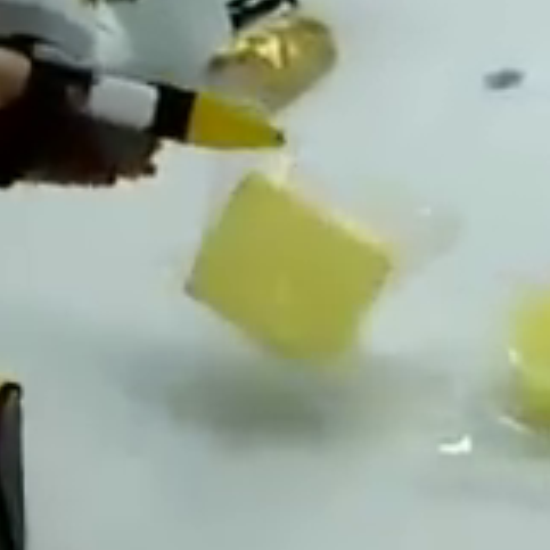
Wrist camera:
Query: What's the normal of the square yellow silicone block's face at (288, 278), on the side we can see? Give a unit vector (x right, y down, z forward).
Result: (-0.12, 0.20, -0.97)
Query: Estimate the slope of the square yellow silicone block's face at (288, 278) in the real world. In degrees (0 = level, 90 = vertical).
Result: 65 degrees
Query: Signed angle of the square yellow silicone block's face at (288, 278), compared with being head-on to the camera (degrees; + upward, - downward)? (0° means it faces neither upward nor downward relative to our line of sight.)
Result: -12
